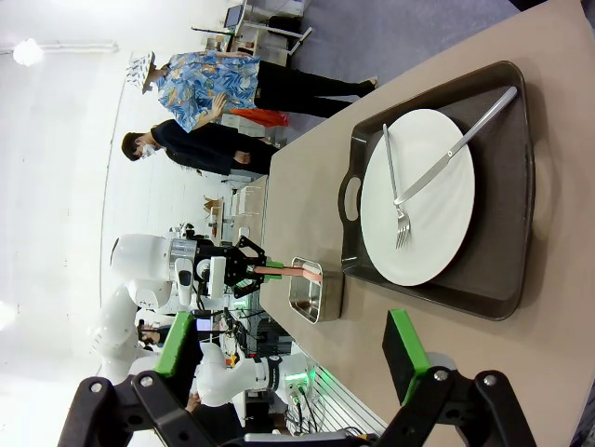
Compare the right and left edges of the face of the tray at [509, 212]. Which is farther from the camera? the left edge
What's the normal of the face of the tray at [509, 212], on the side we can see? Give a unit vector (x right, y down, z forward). x=-0.91, y=-0.09, z=-0.41
